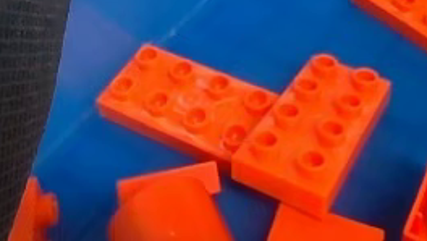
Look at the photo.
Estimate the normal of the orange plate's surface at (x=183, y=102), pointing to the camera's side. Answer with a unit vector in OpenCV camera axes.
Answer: (-0.12, -0.59, -0.80)
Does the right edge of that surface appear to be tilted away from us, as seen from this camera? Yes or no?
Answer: no
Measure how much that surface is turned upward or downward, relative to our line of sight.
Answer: up by 38 degrees
